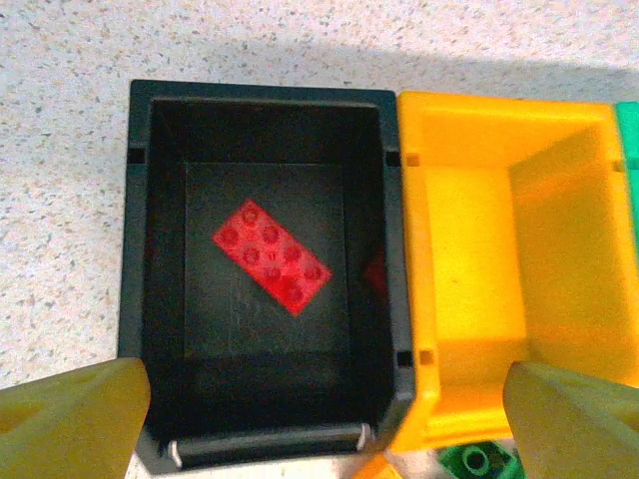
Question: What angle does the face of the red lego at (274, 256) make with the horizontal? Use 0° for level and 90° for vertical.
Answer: 4 degrees

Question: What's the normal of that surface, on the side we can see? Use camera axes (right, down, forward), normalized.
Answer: [0.09, -0.13, -0.99]

